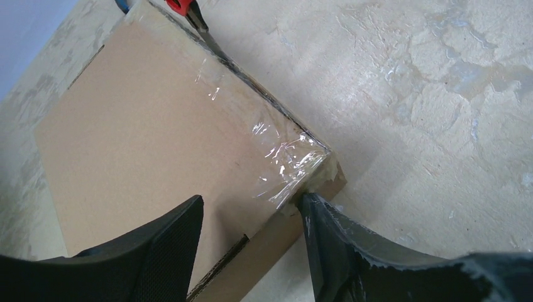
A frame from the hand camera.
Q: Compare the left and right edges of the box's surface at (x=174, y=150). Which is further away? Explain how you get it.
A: Normal (right, down, forward): x=-0.43, y=-0.30, z=-0.85
Result: Left
